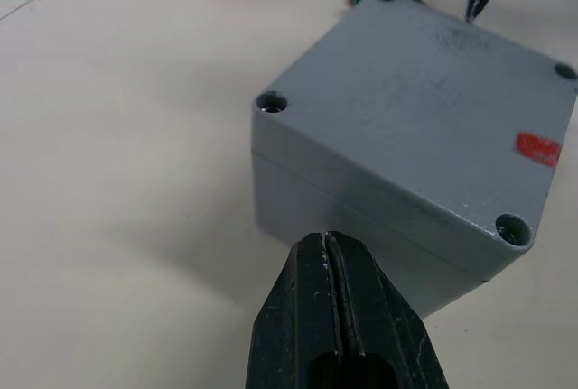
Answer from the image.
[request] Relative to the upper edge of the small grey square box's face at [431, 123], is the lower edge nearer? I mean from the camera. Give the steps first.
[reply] Normal (right, down, forward): x=0.13, y=-0.57, z=-0.81
Result: Yes
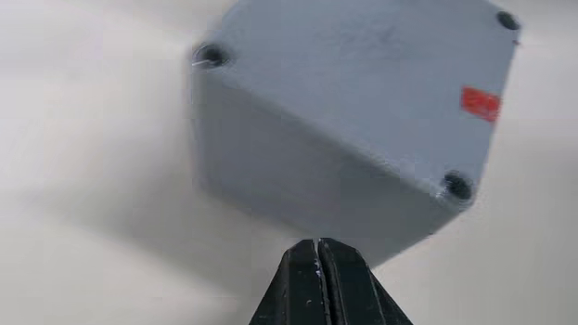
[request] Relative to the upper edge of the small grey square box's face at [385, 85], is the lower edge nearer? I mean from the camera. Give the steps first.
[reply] Normal (right, down, forward): x=0.25, y=-0.54, z=-0.80
Result: Yes
